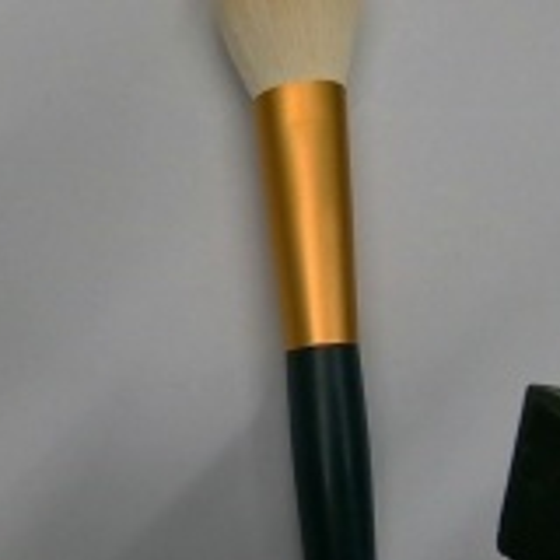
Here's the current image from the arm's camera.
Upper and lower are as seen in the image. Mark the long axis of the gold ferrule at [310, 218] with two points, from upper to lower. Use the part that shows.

[296, 83] and [322, 345]

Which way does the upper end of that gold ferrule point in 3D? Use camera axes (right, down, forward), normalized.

x=-0.11, y=-0.97, z=0.21

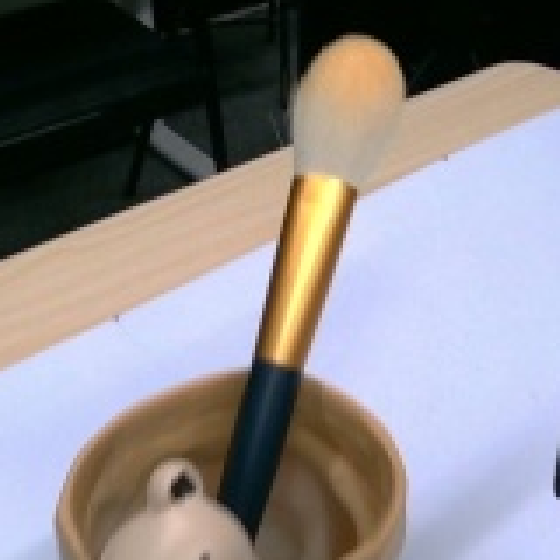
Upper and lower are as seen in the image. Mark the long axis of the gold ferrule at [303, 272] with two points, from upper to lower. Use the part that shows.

[328, 176] and [279, 366]

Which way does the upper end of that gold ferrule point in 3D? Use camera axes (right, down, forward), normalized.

x=0.24, y=-0.96, z=0.14

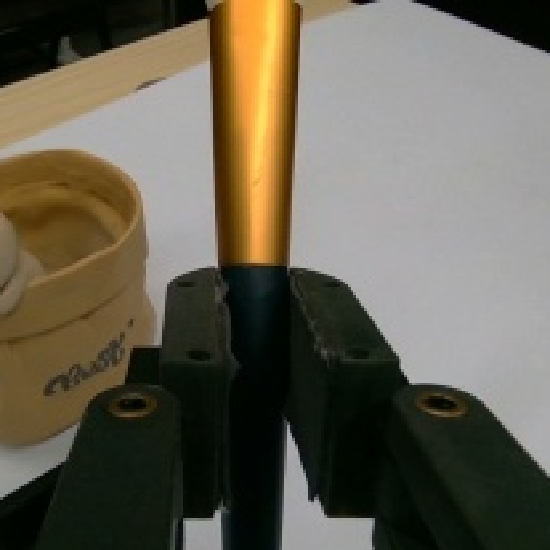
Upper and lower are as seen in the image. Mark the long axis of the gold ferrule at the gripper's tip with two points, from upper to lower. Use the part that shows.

[255, 0] and [253, 264]

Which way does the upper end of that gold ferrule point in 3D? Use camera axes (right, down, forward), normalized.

x=0.01, y=-1.00, z=-0.01

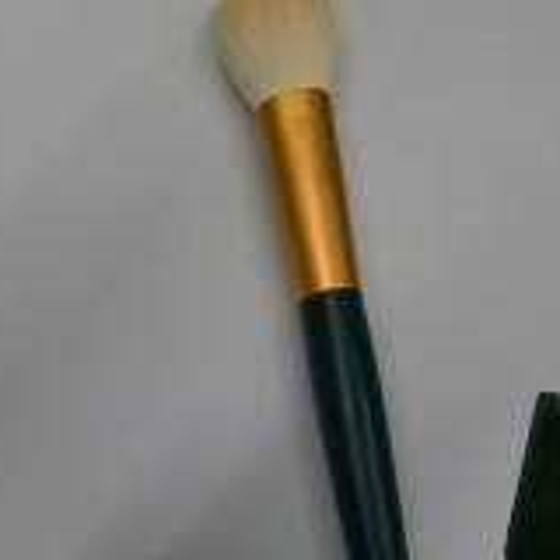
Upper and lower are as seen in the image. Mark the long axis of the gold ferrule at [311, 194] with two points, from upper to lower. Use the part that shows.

[291, 92] and [330, 292]

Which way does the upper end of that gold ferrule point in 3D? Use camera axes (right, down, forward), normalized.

x=-0.18, y=-0.91, z=0.37

